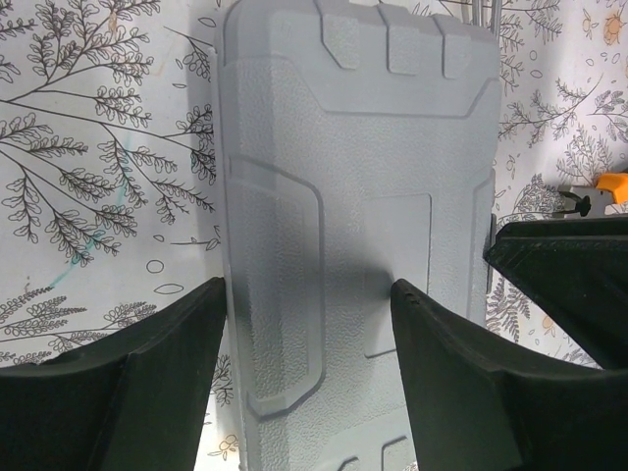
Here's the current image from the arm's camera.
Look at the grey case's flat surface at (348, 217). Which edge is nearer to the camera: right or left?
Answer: The left edge
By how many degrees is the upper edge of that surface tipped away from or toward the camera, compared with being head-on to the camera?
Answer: Toward the camera by 7 degrees
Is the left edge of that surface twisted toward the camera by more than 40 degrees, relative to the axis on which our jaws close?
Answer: Nope
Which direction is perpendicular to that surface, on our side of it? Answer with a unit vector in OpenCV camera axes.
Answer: x=0.43, y=0.15, z=-0.89
